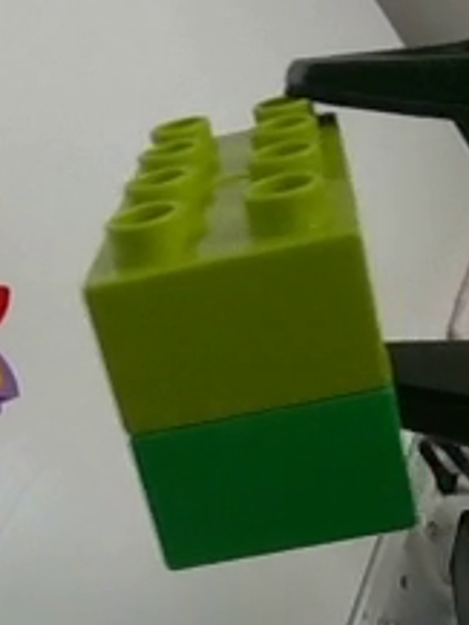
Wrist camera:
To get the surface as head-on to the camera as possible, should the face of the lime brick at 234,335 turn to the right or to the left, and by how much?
Turn it to the right by 3 degrees.
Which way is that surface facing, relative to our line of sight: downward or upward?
Downward.
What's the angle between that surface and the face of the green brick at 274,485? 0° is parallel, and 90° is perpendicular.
0 degrees.
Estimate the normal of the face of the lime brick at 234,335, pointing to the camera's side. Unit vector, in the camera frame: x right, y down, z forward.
[-0.05, 0.37, -0.93]
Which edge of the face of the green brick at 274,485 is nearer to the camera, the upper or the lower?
The upper edge.
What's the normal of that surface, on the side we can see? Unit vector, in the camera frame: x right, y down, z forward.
[-0.05, 0.36, -0.93]
